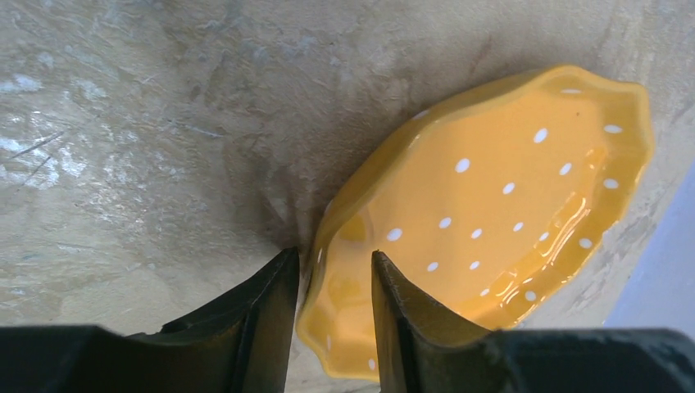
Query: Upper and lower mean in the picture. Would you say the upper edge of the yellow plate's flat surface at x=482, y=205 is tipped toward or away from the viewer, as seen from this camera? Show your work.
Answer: Normal (right, down, forward): x=0.37, y=0.57, z=-0.73
Result: toward the viewer
